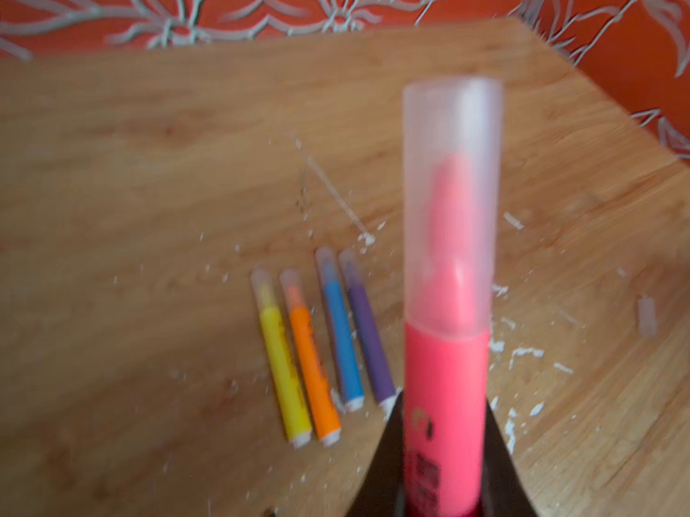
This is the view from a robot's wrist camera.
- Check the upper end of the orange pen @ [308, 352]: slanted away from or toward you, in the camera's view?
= Away.
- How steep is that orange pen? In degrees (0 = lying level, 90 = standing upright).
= 1°.
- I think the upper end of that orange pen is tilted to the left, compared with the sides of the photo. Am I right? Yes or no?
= Yes.
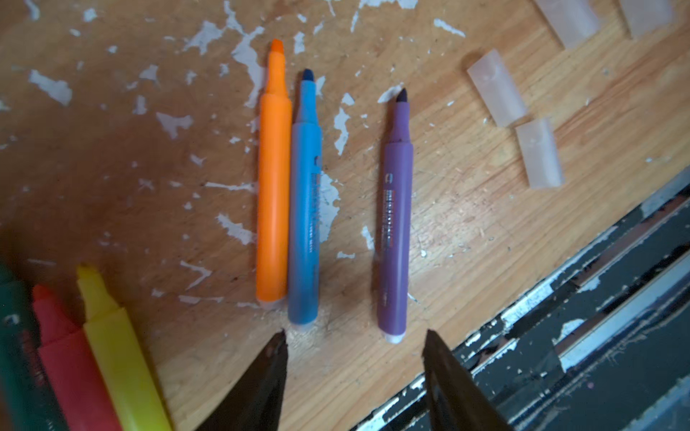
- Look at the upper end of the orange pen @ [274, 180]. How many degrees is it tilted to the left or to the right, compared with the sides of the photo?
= Right by 1°.
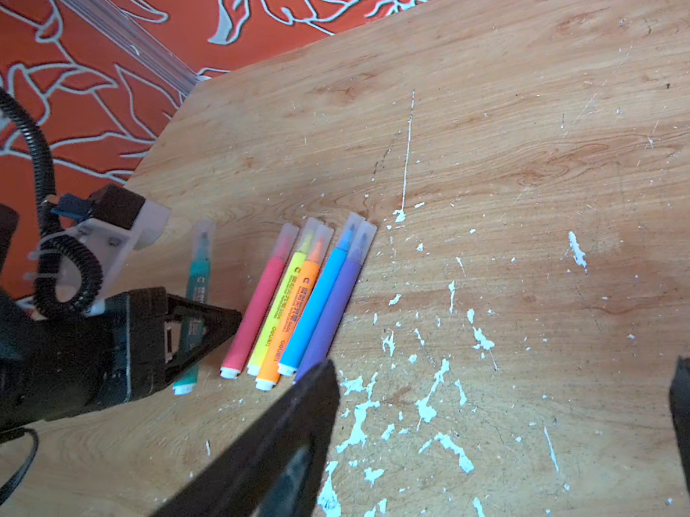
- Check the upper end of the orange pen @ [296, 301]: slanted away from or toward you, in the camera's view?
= Away.
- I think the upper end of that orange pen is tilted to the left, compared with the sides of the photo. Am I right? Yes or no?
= No.
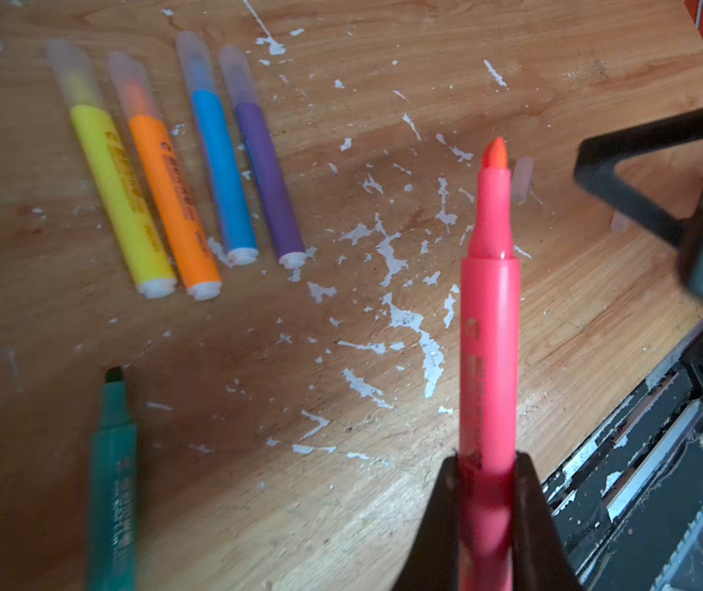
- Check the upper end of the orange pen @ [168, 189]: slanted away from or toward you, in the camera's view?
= Away.
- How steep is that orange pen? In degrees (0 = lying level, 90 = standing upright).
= 1°.
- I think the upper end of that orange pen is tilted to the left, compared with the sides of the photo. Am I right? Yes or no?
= Yes.
